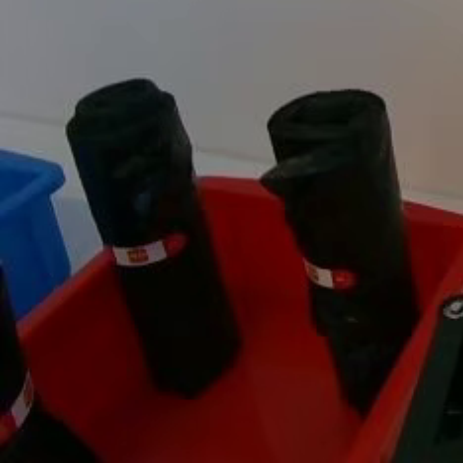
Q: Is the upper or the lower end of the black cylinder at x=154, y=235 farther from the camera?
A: Lower
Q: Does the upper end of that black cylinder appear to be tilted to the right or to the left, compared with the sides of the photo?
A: Left
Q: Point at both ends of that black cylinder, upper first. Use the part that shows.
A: x=103, y=87 and x=208, y=388
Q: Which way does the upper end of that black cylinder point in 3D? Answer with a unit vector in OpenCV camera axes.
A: [-0.25, -0.76, -0.61]
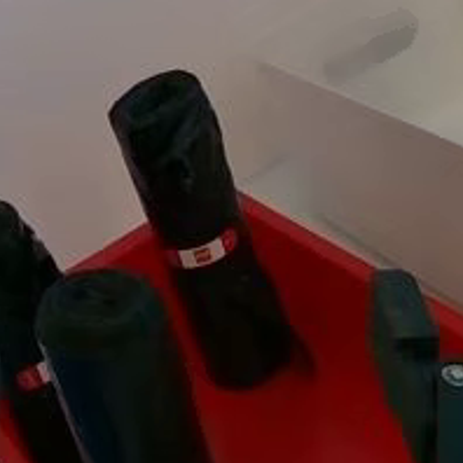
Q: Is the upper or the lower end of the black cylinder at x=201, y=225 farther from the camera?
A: Lower
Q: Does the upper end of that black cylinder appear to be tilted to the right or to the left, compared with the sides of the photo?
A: Left
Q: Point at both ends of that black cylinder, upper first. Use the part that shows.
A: x=148, y=78 and x=257, y=383
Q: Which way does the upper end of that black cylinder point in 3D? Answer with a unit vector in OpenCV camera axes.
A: [-0.26, -0.77, -0.58]
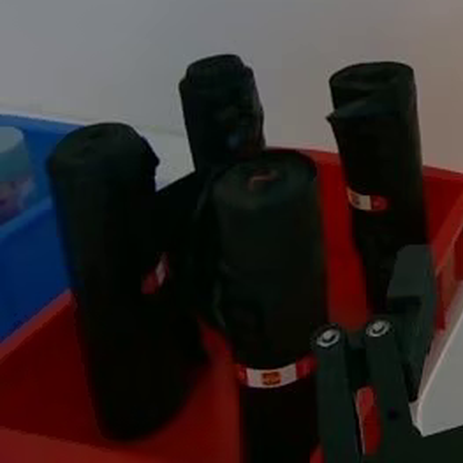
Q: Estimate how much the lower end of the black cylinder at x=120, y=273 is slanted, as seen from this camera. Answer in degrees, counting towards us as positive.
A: -38
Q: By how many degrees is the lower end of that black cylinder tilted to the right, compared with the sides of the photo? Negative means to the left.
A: 10
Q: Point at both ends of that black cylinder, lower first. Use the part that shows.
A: x=148, y=433 and x=94, y=124
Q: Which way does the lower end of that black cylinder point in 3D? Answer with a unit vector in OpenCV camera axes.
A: [0.12, 0.81, 0.58]
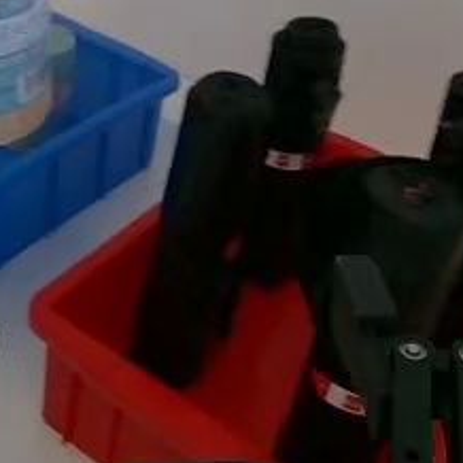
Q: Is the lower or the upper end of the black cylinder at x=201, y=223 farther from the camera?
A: Lower
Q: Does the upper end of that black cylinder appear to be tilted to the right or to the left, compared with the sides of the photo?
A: Right
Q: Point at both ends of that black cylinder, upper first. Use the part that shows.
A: x=237, y=74 and x=163, y=383
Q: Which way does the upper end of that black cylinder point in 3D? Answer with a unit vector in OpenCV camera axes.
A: [0.21, -0.76, -0.62]
